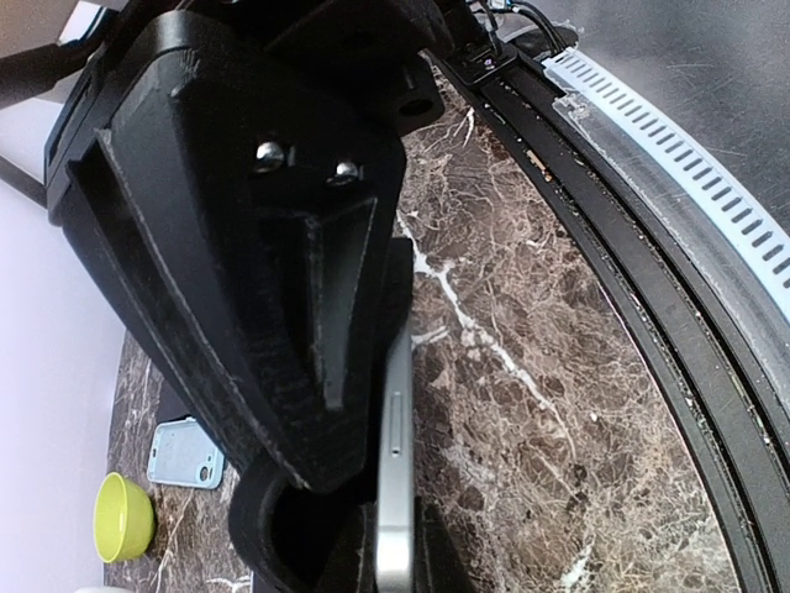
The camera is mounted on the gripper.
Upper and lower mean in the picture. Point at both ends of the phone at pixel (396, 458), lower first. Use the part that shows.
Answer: (392, 592) and (398, 324)
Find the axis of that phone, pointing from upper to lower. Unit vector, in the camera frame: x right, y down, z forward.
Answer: [-0.02, 0.57, -0.82]
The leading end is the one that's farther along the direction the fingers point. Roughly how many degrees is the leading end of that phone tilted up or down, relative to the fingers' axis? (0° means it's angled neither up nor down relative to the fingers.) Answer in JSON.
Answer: {"direction": "up", "degrees": 11}
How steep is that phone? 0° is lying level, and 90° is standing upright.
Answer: 21 degrees
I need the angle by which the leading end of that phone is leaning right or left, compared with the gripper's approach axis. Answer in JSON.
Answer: {"direction": "right", "degrees": 2}
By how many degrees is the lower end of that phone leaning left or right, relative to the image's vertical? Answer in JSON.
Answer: {"direction": "left", "degrees": 1}
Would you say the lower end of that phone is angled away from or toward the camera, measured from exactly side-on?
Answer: toward
